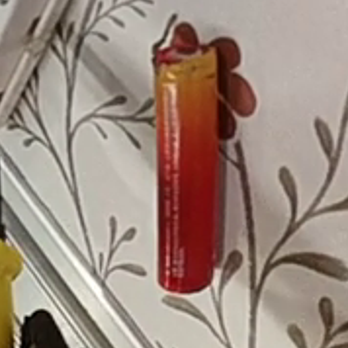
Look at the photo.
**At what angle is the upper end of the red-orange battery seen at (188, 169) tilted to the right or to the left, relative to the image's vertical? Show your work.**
Ends: upper (184, 46); lower (186, 292)
Result: 1° left.

